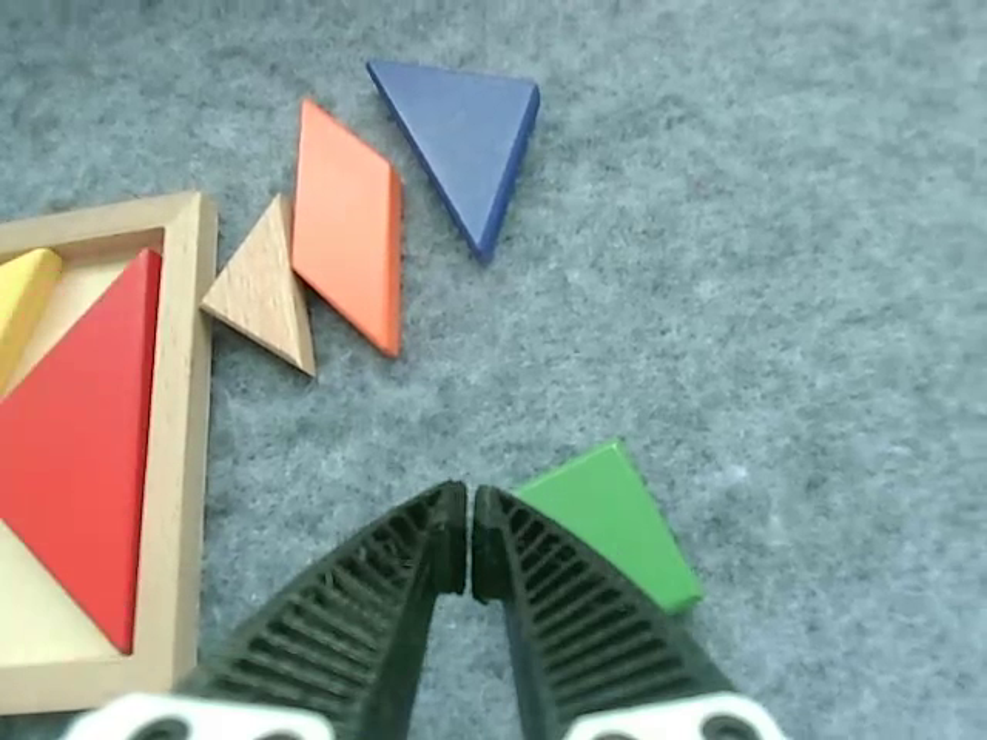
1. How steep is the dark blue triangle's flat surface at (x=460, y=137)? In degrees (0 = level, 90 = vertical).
1°
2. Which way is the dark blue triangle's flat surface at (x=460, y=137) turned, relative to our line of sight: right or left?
left
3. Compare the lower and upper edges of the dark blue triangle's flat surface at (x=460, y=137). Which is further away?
upper
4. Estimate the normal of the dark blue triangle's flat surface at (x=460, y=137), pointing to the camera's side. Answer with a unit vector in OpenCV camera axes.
(-0.16, -0.29, -0.94)
